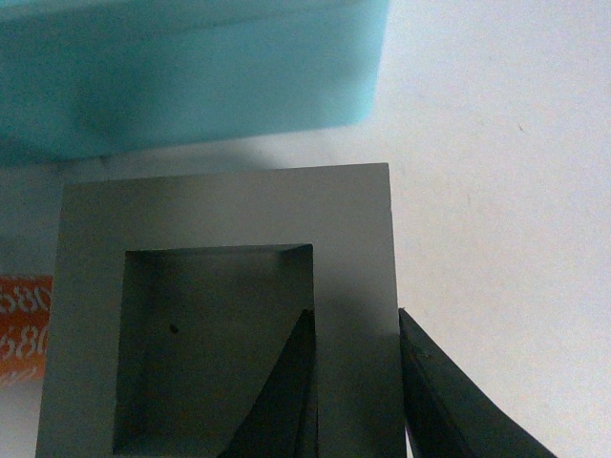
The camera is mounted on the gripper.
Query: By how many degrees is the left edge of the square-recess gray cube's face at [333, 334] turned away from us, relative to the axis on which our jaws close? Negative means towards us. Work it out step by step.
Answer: Normal (right, down, forward): [-0.12, -0.20, -0.97]
Line between the fingertips: [1.00, 0.02, 0.00]
Result: 8
